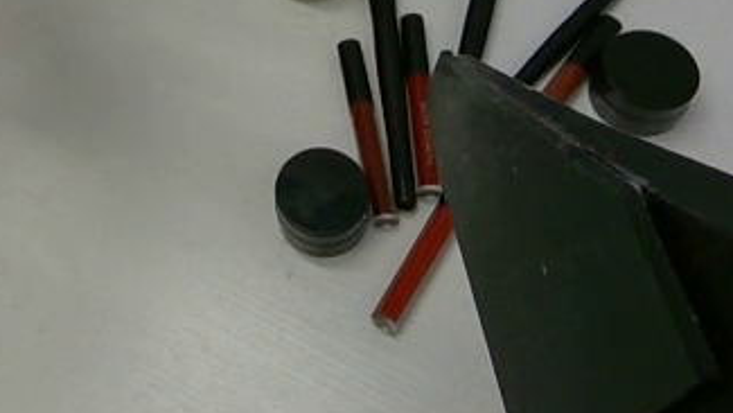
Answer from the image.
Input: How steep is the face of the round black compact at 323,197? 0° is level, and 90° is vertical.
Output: 2 degrees
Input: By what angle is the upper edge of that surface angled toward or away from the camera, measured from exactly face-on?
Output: away from the camera by 19 degrees
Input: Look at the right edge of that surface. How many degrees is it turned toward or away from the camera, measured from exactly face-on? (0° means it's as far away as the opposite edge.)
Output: 0 degrees
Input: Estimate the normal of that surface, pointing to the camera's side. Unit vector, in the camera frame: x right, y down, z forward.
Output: (0.04, -0.31, -0.95)
